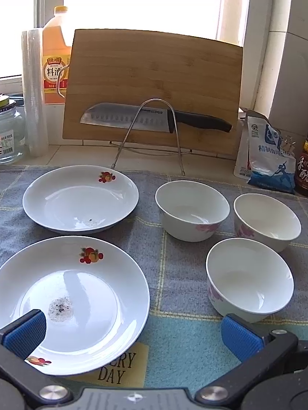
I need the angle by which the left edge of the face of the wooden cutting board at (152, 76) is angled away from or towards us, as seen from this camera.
1 degree towards.

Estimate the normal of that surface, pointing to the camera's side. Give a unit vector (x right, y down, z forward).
[0.03, 0.21, -0.98]

